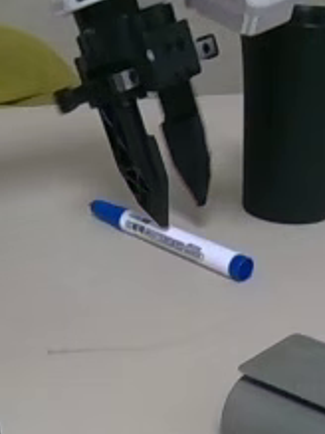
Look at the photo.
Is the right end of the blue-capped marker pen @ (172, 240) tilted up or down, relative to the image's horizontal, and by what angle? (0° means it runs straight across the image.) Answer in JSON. {"direction": "down", "degrees": 23}
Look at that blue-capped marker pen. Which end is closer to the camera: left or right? Right
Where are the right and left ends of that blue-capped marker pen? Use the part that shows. (252, 273) and (90, 206)
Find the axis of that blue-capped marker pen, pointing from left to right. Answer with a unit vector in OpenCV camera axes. [0.69, 0.27, -0.67]
